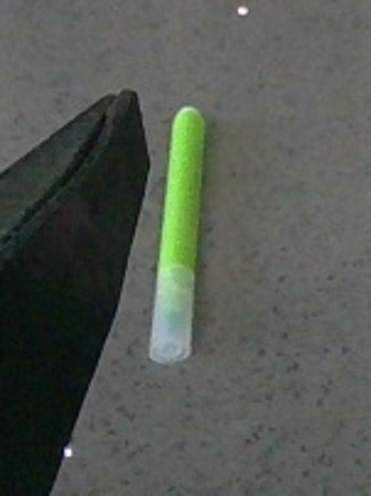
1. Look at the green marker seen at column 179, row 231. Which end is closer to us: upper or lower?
The lower end.
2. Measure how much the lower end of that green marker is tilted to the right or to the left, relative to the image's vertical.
5° to the left.
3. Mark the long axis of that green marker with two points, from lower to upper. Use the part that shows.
column 168, row 362 and column 190, row 109
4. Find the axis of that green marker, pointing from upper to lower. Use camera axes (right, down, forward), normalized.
(-0.03, 0.77, -0.64)
